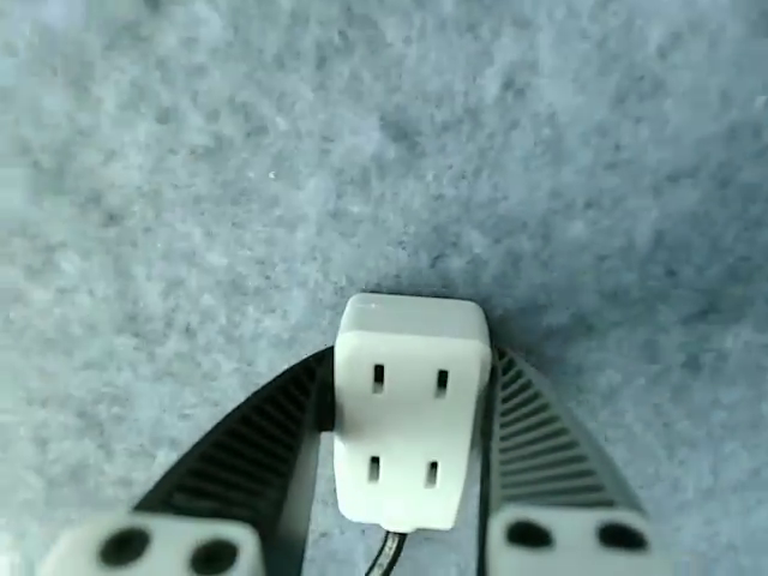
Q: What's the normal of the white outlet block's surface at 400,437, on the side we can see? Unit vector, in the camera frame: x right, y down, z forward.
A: [-0.08, 0.47, -0.88]
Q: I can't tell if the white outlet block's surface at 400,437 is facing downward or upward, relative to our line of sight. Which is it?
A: Downward
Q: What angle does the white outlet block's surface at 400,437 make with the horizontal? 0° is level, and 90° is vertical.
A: 4 deg
